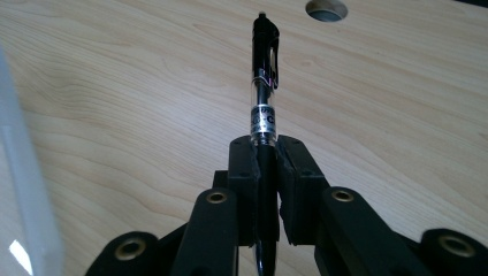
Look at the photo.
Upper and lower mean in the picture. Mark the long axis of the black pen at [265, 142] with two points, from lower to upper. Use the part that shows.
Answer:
[269, 275] and [261, 13]
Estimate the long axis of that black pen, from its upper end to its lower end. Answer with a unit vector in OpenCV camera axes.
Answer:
x=0.00, y=0.95, z=-0.30
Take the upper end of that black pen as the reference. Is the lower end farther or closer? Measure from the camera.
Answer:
closer
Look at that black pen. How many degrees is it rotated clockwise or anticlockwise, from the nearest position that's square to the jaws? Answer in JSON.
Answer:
{"direction": "none", "degrees": 0}
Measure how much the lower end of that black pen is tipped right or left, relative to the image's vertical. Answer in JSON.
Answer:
{"direction": "right", "degrees": 2}
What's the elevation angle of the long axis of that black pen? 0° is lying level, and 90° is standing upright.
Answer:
13 deg
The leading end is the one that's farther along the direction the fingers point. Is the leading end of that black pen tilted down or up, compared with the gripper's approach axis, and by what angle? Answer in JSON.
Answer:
{"direction": "up", "degrees": 54}
